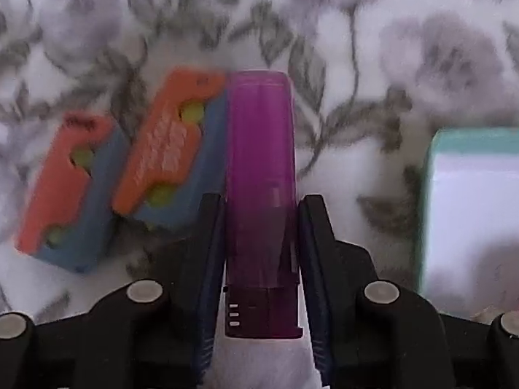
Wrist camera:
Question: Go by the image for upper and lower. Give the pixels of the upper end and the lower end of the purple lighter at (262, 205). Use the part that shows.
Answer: (258, 70) and (265, 338)

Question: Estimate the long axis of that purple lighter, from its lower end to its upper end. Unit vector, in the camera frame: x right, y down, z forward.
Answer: x=-0.02, y=-0.98, z=0.20

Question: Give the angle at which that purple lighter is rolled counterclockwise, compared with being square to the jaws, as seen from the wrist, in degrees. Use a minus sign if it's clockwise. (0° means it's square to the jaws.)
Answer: 2

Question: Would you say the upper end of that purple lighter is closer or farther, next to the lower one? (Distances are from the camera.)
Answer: Farther.

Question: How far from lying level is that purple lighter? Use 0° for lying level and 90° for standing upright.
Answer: 8 degrees.

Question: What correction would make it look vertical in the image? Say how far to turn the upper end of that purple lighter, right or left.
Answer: Turn it right by 1 degree.

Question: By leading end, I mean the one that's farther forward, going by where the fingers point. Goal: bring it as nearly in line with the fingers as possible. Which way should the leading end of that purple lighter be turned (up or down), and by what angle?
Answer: Turn it down by 50 degrees.

